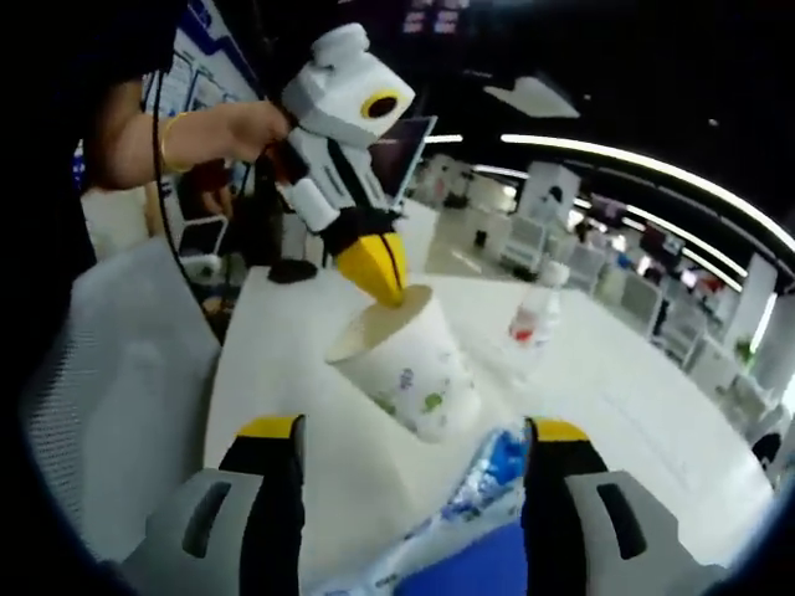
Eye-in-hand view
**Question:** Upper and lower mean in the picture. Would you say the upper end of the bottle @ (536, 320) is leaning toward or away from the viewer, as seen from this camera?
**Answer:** toward the viewer

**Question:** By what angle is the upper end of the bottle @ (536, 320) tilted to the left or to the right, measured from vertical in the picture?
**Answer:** to the right by 21 deg

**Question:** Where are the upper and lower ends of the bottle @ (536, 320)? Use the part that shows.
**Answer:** (556, 261) and (511, 377)

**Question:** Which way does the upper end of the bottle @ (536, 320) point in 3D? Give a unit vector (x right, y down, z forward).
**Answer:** [0.23, -0.93, -0.29]

